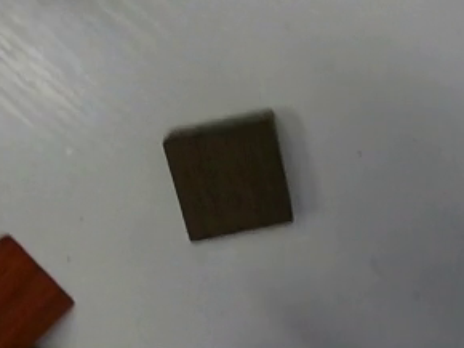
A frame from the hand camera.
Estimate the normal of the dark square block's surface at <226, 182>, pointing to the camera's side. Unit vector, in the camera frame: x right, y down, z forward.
(-0.07, 0.21, -0.98)
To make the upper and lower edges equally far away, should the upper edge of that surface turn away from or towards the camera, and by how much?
Turn it away from the camera by 13 degrees.
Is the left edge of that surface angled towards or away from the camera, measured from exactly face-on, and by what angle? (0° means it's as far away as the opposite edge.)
Away from the camera by 4 degrees.
